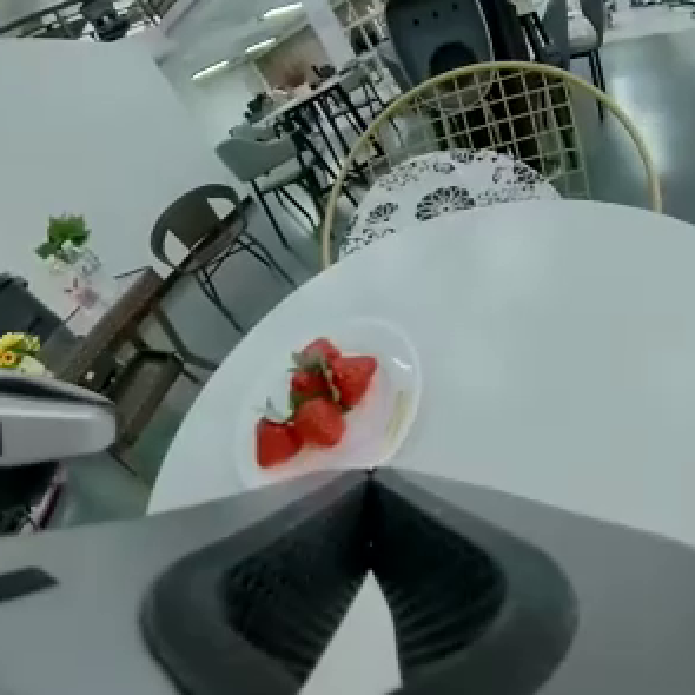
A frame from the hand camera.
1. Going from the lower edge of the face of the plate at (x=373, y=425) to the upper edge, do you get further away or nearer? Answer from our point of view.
further away
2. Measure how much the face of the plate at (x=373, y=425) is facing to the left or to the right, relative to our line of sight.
left by 28°
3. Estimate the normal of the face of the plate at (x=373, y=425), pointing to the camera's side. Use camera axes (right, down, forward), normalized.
(-0.47, -0.61, -0.64)
